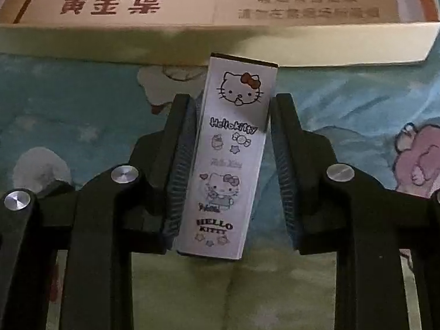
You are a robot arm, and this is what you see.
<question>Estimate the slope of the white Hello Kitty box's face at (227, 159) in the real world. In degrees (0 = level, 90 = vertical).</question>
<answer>23°.</answer>
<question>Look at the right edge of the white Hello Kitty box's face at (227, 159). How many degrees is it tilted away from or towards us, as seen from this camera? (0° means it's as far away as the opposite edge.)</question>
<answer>Away by 2°.</answer>
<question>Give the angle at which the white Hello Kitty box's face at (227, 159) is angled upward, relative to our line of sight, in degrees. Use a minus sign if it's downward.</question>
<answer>-2</answer>
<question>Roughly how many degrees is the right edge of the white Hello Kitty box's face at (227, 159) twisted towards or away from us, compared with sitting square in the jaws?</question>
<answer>Away by 3°.</answer>
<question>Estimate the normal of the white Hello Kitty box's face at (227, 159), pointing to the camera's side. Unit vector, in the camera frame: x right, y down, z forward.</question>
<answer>(0.01, 0.05, -1.00)</answer>
